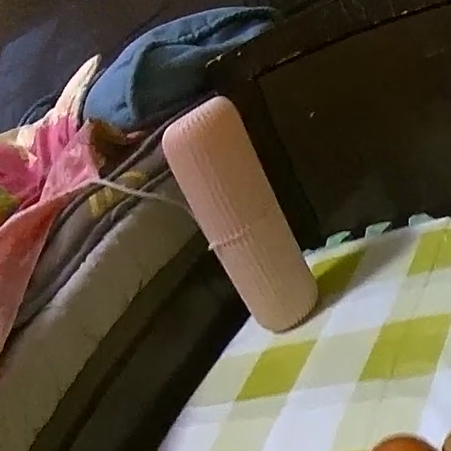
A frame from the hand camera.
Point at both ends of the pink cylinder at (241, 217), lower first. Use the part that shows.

(298, 323) and (191, 109)

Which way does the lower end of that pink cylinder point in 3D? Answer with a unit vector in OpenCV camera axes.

x=0.50, y=0.83, z=0.26

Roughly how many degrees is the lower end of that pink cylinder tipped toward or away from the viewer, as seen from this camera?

away from the viewer by 16°

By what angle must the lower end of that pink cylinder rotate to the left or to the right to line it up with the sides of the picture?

turn it to the left by 27°

